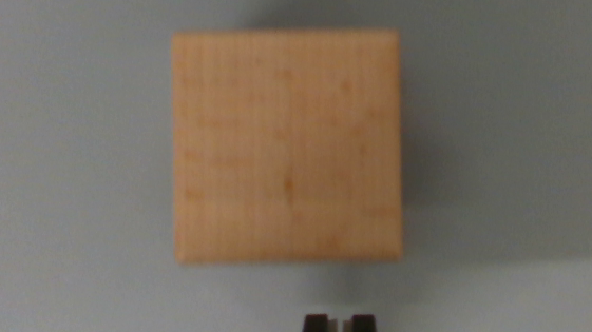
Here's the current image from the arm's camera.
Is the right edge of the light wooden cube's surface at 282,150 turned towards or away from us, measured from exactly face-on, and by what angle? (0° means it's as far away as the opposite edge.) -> 5° towards
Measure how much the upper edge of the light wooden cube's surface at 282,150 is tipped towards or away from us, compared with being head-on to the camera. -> 3° towards
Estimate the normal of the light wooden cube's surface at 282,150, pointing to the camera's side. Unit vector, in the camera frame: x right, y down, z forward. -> [-0.06, 0.08, -1.00]
